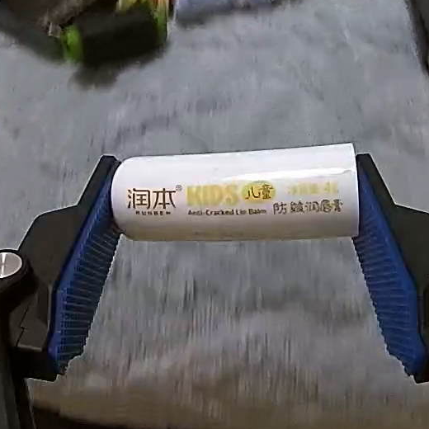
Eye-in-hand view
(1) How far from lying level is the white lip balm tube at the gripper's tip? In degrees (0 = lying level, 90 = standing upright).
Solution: 1°.
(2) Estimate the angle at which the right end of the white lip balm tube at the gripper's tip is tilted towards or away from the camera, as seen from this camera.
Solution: 7° towards the camera.
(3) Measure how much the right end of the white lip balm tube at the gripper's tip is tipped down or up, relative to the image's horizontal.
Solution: 0°.
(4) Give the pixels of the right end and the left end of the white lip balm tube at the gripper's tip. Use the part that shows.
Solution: (358, 195) and (109, 197)
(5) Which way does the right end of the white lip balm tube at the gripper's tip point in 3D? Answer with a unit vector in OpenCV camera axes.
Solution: [0.99, 0.00, -0.15]
